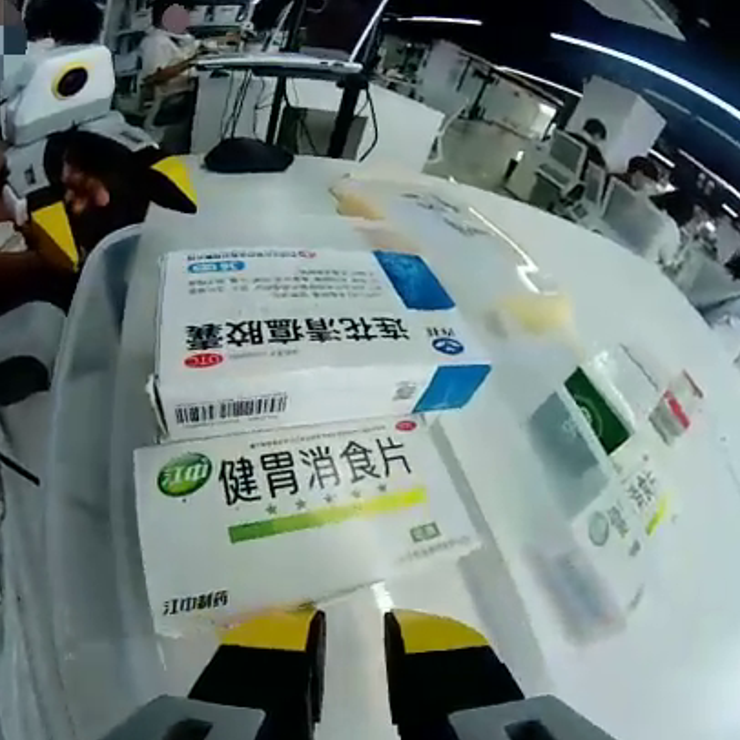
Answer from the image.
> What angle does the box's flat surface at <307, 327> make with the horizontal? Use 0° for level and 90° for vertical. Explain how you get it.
Normal (right, down, forward): [0.28, -0.65, -0.70]
Up: [0.28, -0.66, -0.70]
Result: 1°
